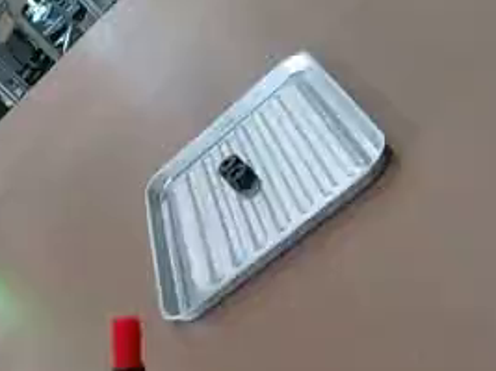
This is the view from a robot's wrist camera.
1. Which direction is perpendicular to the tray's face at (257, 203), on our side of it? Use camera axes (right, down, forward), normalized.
[-0.62, -0.67, -0.42]
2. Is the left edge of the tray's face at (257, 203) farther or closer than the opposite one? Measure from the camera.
farther
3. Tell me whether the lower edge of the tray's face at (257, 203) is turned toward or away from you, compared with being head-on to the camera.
toward
